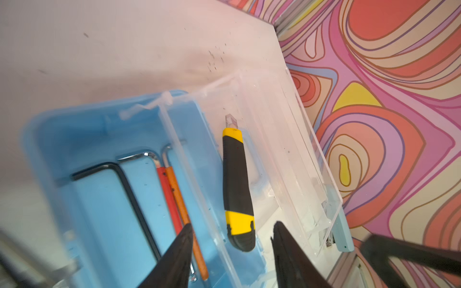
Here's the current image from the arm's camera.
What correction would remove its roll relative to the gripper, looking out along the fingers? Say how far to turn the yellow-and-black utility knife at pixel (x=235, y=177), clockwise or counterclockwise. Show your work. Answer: Ends: upper (x=229, y=114); lower (x=242, y=252)
Axis, lower to upper (right, down, forward): x=-0.10, y=-0.95, z=0.29
Fingers: x=0.00, y=-0.46, z=0.89
Result: turn it clockwise by 7°
